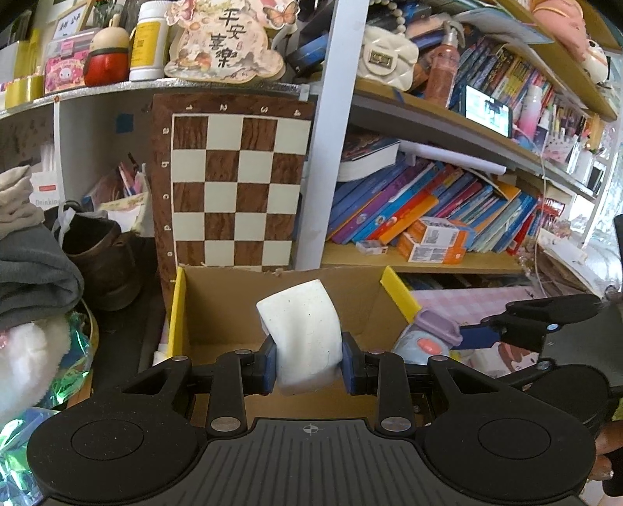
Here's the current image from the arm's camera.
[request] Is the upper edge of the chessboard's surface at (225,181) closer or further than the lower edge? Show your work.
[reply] Normal (right, down, forward): [0.25, 0.51, -0.82]
Result: Closer.
